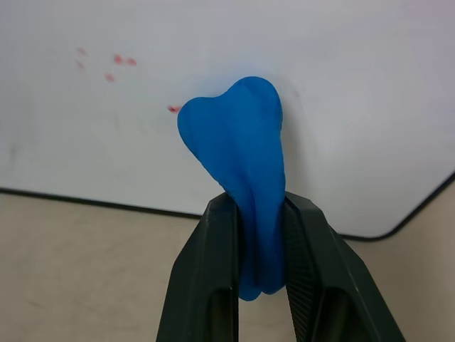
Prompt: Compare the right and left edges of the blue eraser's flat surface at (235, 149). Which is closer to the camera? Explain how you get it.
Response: Normal (right, down, forward): x=-0.25, y=-0.12, z=-0.96
Result: Right

